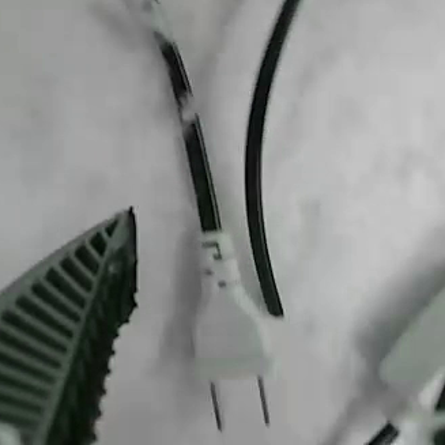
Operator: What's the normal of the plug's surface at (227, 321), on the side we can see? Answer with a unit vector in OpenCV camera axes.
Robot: (0.29, 0.17, -0.94)
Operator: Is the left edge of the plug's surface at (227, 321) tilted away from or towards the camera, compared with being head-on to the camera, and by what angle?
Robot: Towards the camera by 18 deg.
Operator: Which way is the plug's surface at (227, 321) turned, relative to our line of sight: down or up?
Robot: Down.
